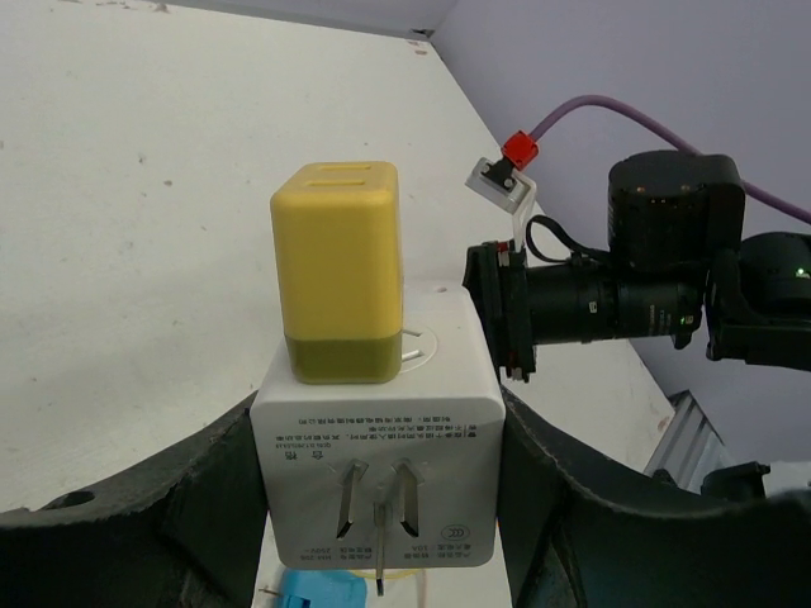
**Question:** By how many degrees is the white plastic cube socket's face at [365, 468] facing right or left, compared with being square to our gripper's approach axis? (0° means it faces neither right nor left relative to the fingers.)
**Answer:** 0 deg

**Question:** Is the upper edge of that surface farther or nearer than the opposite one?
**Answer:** nearer

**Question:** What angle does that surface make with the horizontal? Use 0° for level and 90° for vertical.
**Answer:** 61 deg

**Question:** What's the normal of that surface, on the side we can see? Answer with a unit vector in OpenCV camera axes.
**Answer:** (-0.01, 0.35, -0.94)

